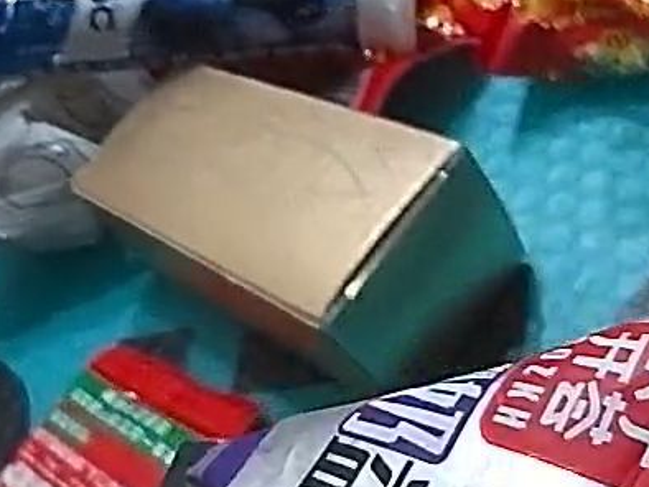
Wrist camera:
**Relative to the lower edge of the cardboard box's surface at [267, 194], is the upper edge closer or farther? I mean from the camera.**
farther

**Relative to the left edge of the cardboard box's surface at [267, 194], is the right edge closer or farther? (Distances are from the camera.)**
closer

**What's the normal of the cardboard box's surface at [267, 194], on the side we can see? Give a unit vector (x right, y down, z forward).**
(-0.49, -0.57, -0.66)

